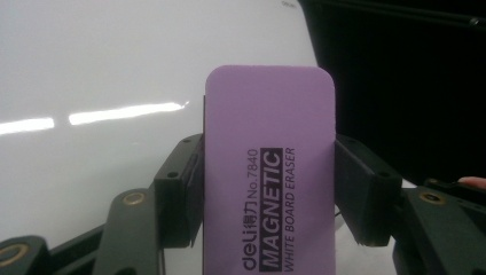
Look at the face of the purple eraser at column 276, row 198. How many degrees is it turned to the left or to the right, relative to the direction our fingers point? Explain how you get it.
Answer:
Normal (right, down, forward): [0.04, -0.11, -0.99]
Fingers: [0.00, -0.30, 0.95]
Result: 3° to the right
